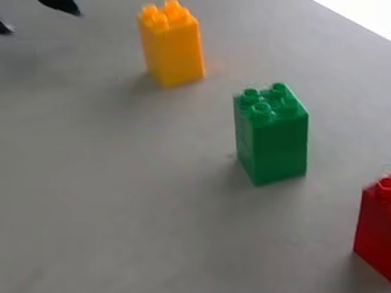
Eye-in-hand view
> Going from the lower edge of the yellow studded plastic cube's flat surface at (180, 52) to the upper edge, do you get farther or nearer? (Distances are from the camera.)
Nearer
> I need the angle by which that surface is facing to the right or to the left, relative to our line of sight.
Right by 20°
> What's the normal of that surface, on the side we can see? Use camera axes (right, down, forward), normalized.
(0.34, 0.51, -0.79)
